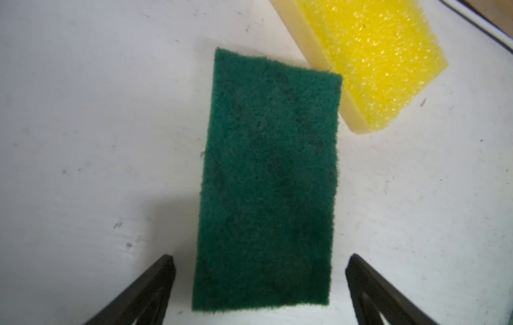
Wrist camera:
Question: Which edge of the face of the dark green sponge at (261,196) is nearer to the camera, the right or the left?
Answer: Left

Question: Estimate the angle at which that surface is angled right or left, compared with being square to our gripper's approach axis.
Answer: Right by 16°

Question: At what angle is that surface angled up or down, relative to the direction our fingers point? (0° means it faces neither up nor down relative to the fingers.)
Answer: Up by 27°

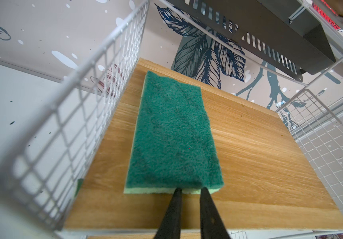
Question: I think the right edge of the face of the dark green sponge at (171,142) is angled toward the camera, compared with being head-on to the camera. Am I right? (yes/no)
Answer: No

